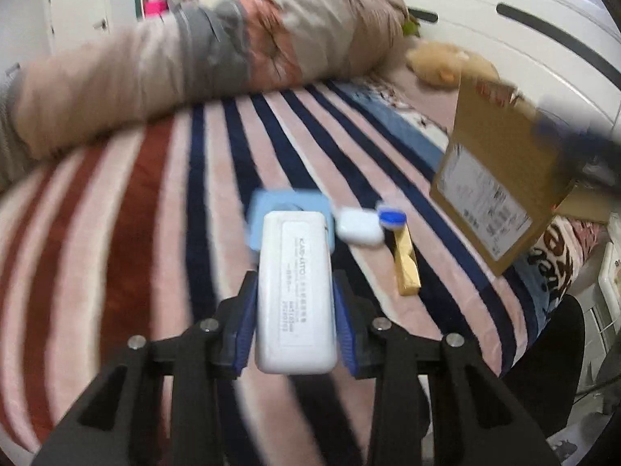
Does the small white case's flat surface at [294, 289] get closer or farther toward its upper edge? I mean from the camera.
Farther.
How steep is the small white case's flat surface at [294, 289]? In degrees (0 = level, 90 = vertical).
5°.
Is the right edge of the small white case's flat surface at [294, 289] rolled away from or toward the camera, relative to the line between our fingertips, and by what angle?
0°.
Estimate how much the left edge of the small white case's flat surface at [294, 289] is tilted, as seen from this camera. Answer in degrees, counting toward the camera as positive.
0
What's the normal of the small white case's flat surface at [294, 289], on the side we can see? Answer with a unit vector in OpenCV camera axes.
x=0.06, y=-0.56, z=-0.83
